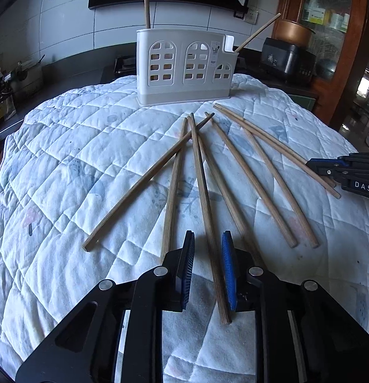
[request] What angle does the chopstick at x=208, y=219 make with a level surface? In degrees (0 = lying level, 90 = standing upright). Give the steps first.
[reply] Ends: lower x=226, y=324; upper x=191, y=113
Axis, upper to lower (right, down, forward): (0.06, 0.78, -0.62)
Up: (0.03, -0.65, -0.76)
Result: 2°
